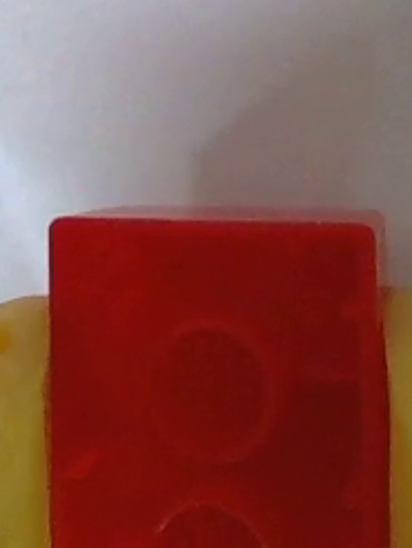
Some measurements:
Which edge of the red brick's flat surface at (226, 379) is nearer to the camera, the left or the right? right
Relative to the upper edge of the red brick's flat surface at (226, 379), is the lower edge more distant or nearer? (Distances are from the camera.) more distant
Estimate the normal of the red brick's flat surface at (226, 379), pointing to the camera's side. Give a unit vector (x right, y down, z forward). (-0.20, 0.21, -0.96)
